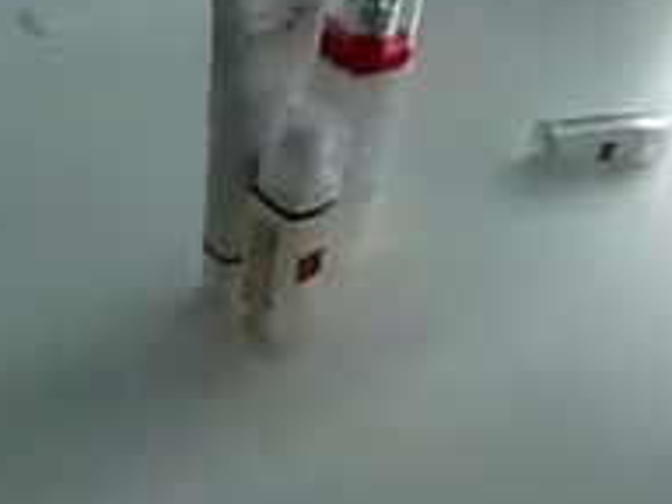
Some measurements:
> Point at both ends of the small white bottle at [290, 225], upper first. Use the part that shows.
[310, 107] and [269, 343]
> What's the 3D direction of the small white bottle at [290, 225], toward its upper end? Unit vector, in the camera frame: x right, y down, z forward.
(0.17, -0.80, -0.57)
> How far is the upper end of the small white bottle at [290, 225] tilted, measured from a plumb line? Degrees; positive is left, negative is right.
-1
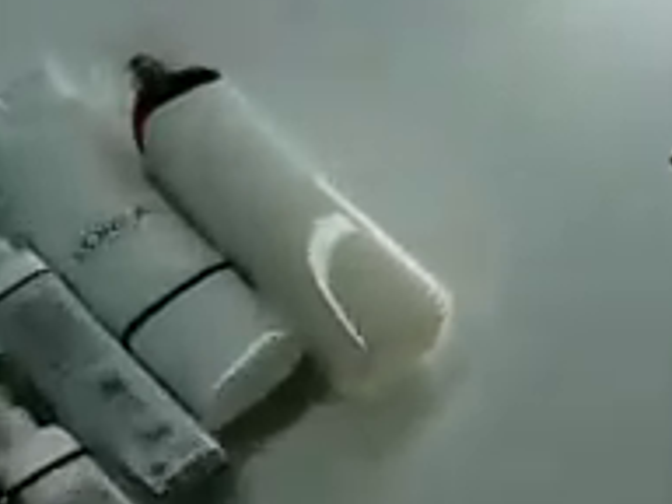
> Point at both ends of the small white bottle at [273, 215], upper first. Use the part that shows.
[134, 61] and [422, 358]
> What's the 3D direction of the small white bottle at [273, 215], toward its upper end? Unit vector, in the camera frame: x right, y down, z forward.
(-0.66, -0.66, 0.37)
